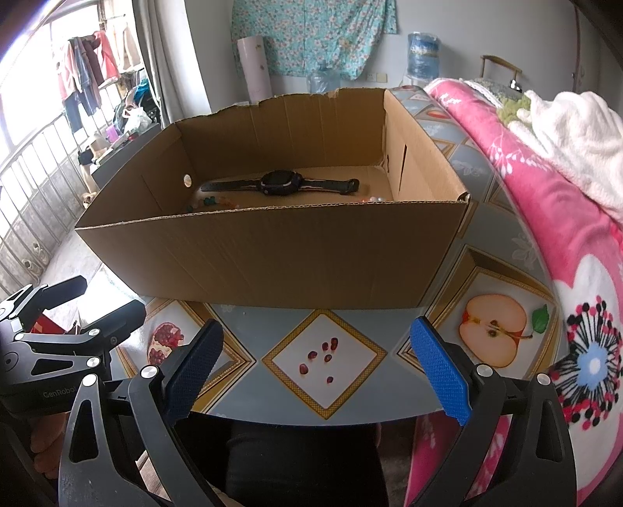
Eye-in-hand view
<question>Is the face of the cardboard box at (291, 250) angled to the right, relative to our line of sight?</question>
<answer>No.</answer>
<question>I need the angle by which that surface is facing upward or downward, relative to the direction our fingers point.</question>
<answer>40° downward.</answer>
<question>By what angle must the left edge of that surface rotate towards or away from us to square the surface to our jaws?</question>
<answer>Turn it 3° towards us.</answer>
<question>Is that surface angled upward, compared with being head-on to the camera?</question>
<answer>No.</answer>
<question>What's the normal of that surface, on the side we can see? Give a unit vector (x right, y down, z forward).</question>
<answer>[-0.08, 0.81, -0.58]</answer>
